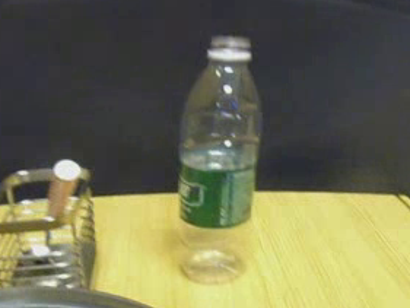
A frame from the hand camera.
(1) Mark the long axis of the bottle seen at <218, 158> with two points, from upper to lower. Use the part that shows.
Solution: <230, 36> and <213, 282>
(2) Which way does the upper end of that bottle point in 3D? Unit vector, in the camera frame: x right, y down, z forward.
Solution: x=0.03, y=-0.99, z=-0.12
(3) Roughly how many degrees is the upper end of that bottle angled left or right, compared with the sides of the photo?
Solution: Right by 4 degrees
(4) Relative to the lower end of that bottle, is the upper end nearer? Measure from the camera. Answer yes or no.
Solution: Yes
